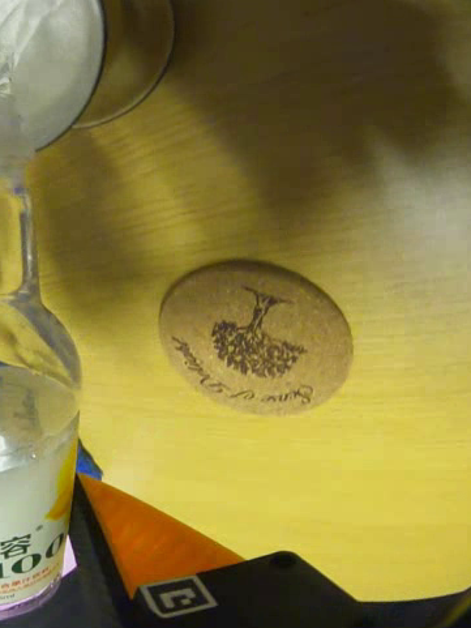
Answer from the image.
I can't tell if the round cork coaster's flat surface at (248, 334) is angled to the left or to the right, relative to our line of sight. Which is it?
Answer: Left.
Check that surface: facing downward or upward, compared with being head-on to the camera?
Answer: Down.
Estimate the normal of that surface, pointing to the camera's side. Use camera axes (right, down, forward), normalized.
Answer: x=-0.31, y=0.58, z=-0.75
